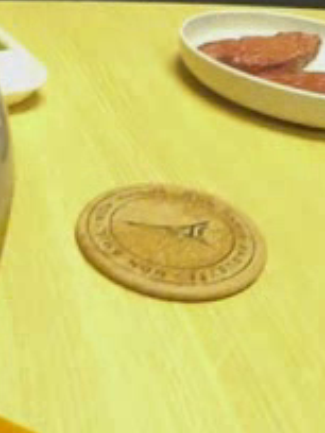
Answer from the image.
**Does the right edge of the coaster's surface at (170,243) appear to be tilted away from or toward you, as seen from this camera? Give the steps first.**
Normal (right, down, forward): (0.20, -0.82, -0.54)
Result: away from me

